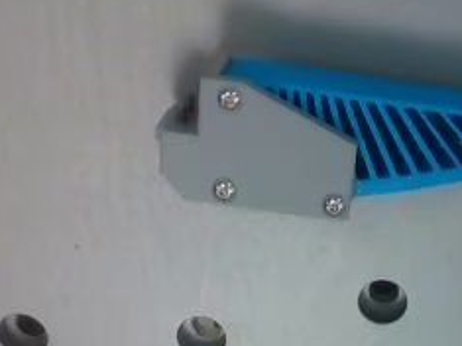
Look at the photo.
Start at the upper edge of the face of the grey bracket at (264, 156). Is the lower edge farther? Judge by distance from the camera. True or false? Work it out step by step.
Normal (right, down, forward): x=-0.14, y=0.31, z=-0.94
Result: True

